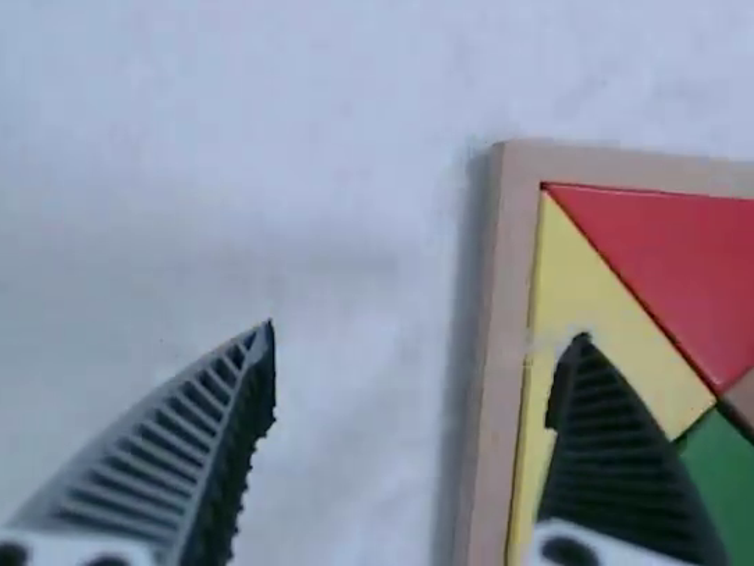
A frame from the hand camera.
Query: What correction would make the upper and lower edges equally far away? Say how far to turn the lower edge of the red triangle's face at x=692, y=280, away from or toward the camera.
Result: turn it toward the camera by 7 degrees
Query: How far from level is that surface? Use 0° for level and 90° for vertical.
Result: 3 degrees
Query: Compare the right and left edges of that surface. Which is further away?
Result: right
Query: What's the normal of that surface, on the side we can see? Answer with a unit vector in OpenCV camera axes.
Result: (0.27, 0.11, -0.96)
